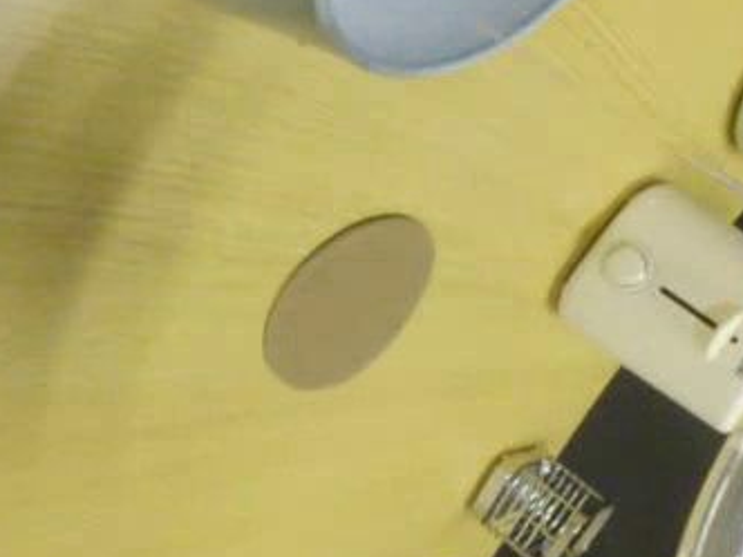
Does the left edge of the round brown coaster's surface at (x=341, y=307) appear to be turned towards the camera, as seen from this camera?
Yes

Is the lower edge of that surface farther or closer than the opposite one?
Farther

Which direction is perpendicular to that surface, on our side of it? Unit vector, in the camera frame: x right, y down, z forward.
[0.61, 0.50, -0.61]

